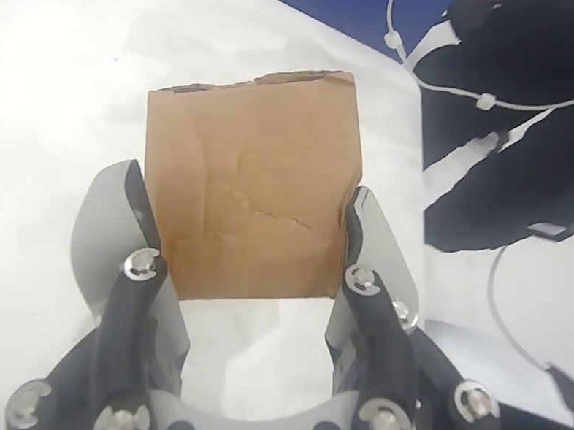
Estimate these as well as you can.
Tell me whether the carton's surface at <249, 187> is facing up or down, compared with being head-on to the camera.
Up
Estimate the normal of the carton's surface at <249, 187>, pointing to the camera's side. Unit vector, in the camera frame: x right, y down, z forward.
(-0.02, -0.18, -0.98)
